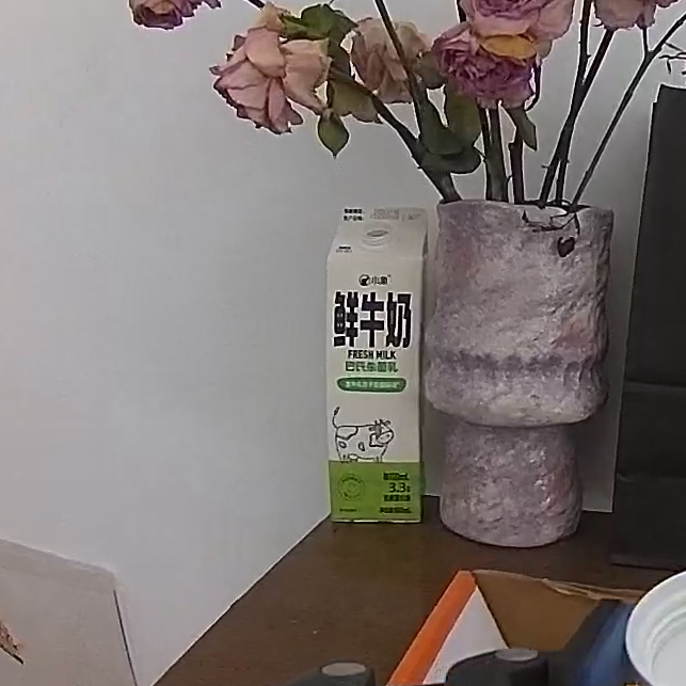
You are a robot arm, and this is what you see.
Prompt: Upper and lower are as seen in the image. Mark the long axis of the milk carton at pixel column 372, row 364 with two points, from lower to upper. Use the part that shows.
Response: column 373, row 522 and column 380, row 207

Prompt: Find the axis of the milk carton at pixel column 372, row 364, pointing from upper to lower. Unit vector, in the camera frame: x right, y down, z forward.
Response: (-0.01, 0.99, 0.15)

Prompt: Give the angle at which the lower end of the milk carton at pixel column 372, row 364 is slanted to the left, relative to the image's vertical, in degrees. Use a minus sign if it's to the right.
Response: 1

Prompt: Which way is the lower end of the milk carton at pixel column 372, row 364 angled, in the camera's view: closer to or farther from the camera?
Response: Farther.

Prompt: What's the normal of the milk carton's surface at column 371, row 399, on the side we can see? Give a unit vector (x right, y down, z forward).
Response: (-0.18, 0.15, -0.97)

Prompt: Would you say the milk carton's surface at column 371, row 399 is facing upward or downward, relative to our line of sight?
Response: Down.

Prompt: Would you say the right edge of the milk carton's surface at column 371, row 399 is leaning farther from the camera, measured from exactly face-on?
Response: No.

